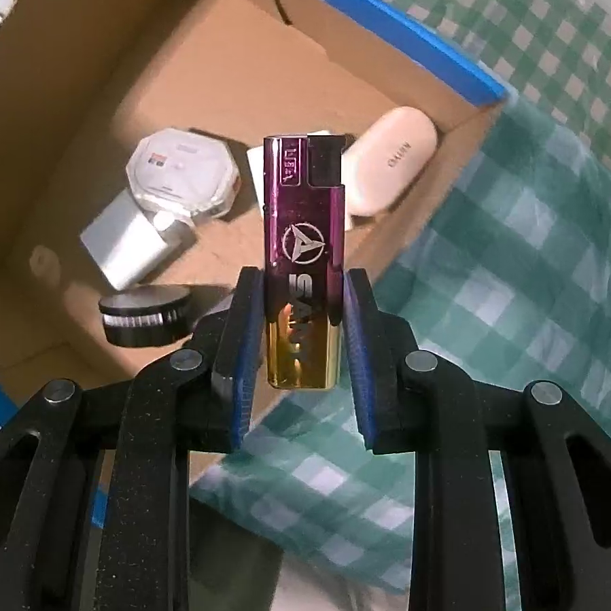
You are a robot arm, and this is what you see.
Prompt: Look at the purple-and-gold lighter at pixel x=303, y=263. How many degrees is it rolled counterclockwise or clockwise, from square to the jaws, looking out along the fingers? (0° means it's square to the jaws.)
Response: 0°

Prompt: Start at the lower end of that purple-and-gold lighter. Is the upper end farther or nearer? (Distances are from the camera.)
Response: Nearer

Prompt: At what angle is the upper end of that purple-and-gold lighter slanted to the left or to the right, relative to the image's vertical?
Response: 0°

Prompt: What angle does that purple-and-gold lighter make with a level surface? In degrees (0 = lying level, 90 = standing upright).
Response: 4°

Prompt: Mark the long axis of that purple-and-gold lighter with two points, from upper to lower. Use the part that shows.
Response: x=304, y=135 and x=302, y=389

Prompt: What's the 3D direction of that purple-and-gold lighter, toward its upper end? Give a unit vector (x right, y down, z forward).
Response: x=0.01, y=-0.94, z=-0.33

